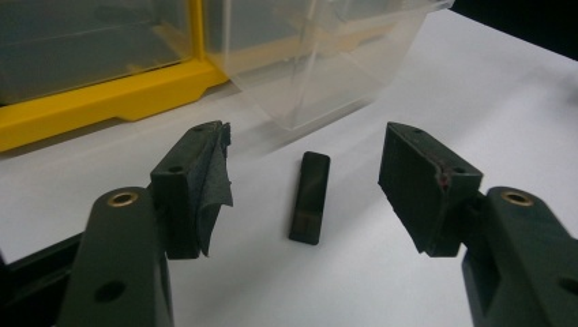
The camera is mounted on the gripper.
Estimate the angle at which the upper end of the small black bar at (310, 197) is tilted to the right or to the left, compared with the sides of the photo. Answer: Right by 8°.
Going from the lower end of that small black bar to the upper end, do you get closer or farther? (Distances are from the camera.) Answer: Farther.
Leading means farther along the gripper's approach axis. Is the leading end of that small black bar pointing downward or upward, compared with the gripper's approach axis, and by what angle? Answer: Up by 31°.
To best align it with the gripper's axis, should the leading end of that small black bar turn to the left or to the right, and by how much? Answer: Turn it left by 11°.
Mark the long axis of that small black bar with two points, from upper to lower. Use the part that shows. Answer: (316, 153) and (303, 242)
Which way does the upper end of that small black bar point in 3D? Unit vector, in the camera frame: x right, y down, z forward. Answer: [0.16, -0.74, 0.66]
